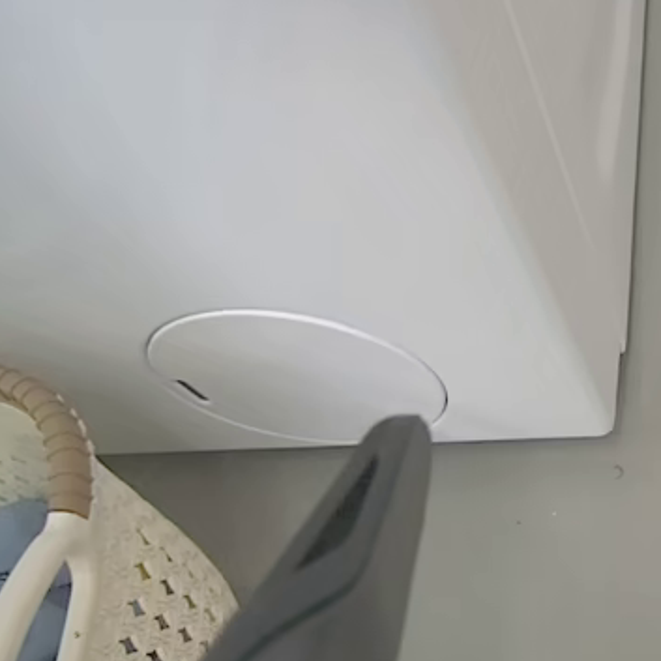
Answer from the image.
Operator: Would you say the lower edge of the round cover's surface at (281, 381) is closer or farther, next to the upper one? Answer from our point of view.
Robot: Farther.
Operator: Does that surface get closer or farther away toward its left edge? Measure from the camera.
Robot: Farther away.
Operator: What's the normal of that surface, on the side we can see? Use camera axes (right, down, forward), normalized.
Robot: x=-0.20, y=0.88, z=-0.44
